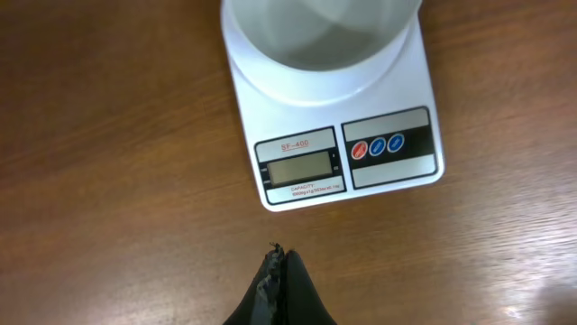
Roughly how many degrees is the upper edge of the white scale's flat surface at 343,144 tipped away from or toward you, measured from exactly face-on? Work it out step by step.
Normal (right, down, forward): x=-0.12, y=0.14, z=-0.98
Result: 5° toward
